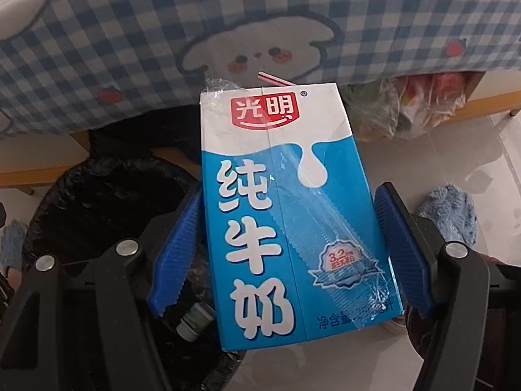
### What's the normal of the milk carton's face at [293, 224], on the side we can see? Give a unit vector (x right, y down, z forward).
(-0.01, -0.35, -0.94)

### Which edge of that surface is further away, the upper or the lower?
Upper

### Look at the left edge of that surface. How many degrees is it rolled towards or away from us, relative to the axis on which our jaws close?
Towards by 5 degrees

